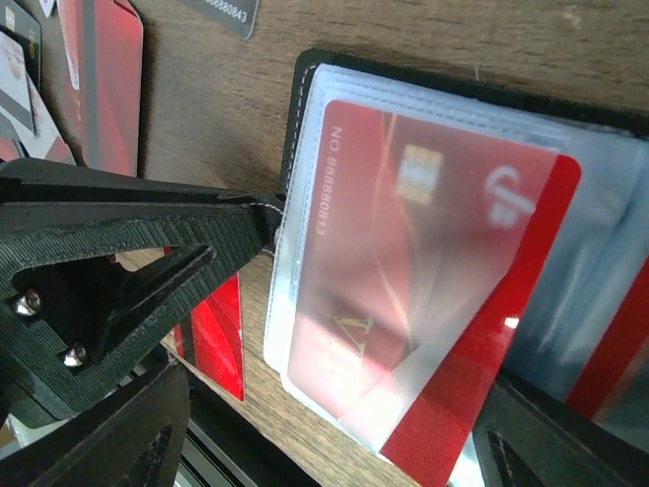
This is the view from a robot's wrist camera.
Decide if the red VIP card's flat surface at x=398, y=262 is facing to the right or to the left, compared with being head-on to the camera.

Left.

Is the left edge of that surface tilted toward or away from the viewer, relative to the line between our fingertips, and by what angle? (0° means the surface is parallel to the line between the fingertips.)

38° away.

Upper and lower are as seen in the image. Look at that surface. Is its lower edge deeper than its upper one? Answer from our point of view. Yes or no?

Yes.

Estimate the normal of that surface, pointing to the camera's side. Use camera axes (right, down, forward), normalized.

[-0.63, 0.23, -0.74]

